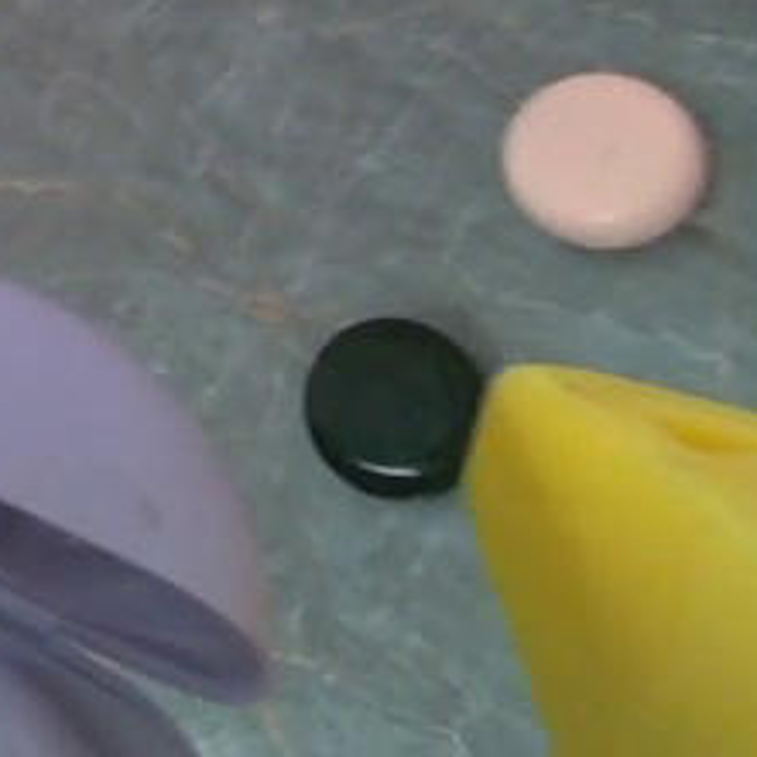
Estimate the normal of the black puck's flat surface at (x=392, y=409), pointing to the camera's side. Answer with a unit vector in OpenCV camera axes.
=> [-0.30, -0.26, -0.92]
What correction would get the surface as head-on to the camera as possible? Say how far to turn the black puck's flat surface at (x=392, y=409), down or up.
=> turn it down by 15°
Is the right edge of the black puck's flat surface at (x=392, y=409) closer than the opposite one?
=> yes
